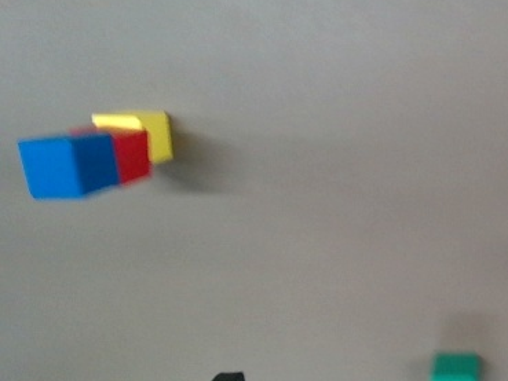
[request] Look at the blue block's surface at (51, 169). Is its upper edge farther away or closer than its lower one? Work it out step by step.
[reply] Normal (right, down, forward): [-0.40, 0.24, -0.88]
Result: closer
